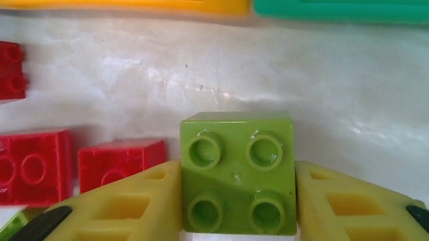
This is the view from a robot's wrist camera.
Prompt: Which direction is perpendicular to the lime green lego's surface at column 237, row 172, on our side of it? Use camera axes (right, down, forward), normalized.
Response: [-0.22, 0.11, -0.97]

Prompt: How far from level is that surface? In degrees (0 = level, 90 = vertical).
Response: 3 degrees

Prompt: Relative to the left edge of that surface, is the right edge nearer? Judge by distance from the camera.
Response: yep

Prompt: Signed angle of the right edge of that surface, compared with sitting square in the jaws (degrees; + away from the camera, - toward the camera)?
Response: -9

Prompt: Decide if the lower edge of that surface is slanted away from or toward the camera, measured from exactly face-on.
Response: away

